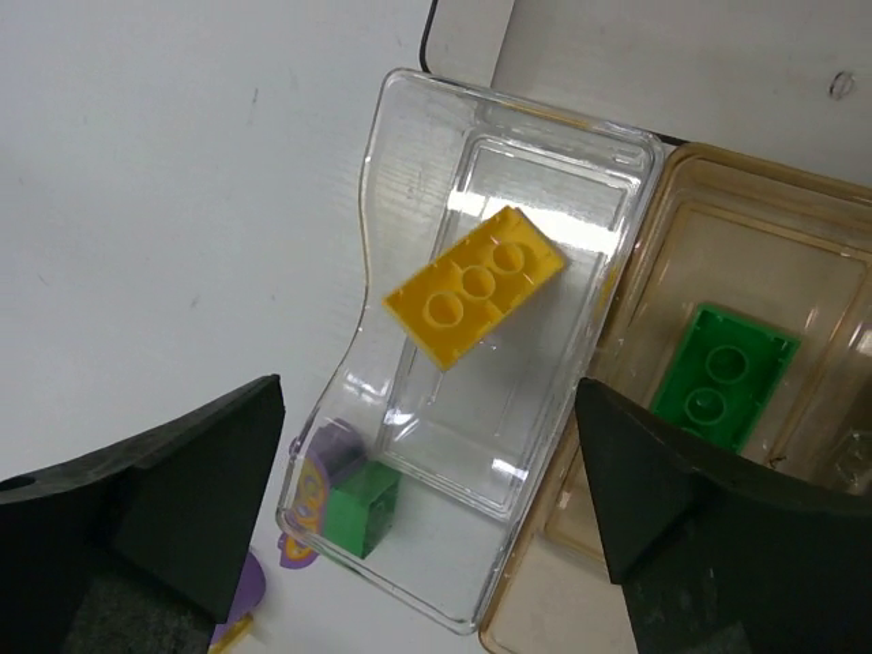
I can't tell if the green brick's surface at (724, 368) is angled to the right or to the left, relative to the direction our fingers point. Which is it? Left.
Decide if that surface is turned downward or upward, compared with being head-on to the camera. Down.
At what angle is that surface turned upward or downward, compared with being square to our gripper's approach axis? 42 degrees up.
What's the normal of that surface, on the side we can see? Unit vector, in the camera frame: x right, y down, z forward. [-0.36, 0.14, -0.92]
